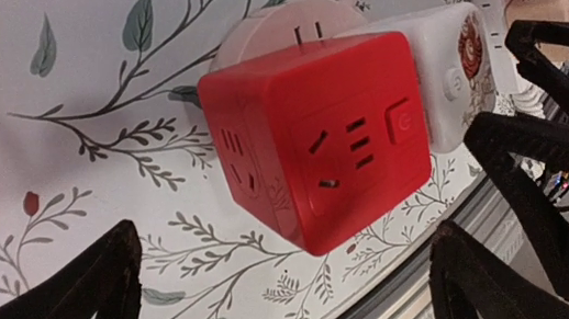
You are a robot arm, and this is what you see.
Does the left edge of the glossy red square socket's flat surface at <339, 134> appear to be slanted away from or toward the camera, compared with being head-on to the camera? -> Toward.
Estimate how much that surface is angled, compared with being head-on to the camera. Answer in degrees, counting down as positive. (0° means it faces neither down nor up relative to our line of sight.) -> 9
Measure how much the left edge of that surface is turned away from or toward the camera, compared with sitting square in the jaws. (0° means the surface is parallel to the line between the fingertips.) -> 29 degrees toward.
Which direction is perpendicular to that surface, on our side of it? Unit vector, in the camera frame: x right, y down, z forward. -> [0.48, 0.19, -0.86]
